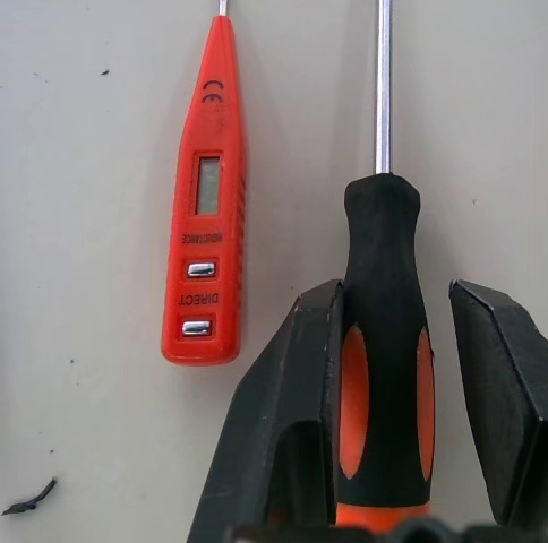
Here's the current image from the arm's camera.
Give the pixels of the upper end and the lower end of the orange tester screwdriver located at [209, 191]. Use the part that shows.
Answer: [224, 0] and [197, 364]
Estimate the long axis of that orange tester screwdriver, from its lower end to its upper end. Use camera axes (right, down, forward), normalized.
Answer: (0.01, -0.95, 0.32)
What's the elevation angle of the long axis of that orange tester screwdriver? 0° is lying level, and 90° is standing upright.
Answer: 4 deg
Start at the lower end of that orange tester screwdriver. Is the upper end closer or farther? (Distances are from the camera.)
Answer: farther
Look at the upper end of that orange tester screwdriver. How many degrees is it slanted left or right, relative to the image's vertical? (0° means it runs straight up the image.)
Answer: right by 4 deg
